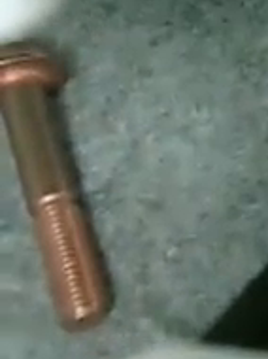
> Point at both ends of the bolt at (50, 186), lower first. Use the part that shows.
(87, 327) and (15, 46)
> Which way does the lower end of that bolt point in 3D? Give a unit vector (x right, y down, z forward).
(0.27, 0.81, -0.51)
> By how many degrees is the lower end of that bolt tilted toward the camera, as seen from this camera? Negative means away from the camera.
33
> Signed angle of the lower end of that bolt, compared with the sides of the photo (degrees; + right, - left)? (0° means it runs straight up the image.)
14
